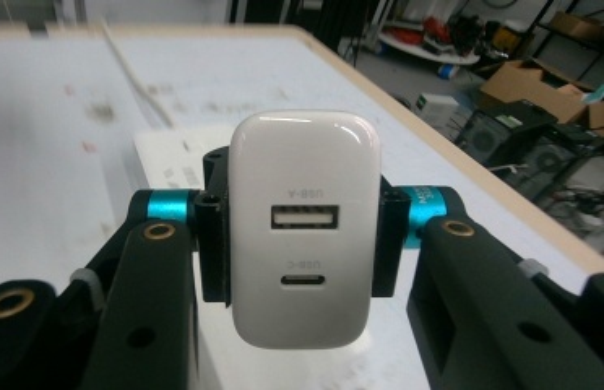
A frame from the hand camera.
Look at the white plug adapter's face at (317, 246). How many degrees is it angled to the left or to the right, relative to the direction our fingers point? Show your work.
Normal (right, down, forward): x=0.09, y=0.21, z=-0.97
Fingers: x=-0.12, y=-0.31, z=0.94
Result: to the left by 2 degrees
